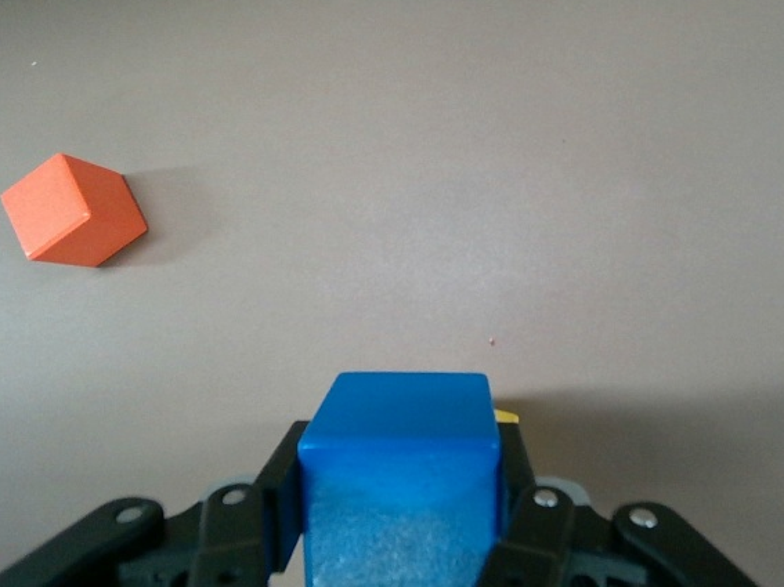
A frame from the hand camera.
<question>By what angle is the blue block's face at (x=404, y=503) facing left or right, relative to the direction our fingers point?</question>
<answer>0 degrees.</answer>
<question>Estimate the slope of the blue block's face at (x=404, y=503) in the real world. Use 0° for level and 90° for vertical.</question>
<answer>18 degrees.</answer>
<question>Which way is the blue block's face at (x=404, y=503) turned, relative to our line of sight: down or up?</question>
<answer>Down.</answer>
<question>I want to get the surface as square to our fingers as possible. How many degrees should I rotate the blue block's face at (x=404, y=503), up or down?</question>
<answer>0 degrees.</answer>
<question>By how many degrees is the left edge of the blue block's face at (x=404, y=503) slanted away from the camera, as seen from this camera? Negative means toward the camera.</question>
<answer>4</answer>
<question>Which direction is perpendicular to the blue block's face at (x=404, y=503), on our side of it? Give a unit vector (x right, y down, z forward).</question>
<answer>x=-0.09, y=0.19, z=-0.98</answer>
